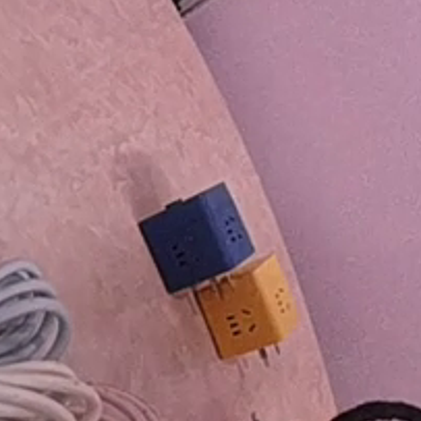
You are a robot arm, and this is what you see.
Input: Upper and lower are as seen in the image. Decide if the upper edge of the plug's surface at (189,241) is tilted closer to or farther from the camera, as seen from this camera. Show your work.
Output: Normal (right, down, forward): x=-0.33, y=0.20, z=-0.92
Result: closer
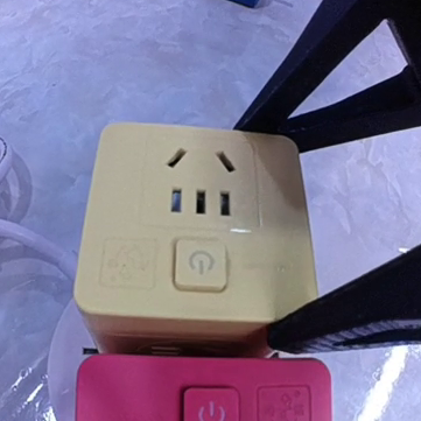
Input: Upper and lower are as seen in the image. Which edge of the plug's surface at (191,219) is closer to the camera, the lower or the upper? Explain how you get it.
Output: Normal (right, down, forward): x=0.14, y=-0.51, z=-0.85
Result: lower
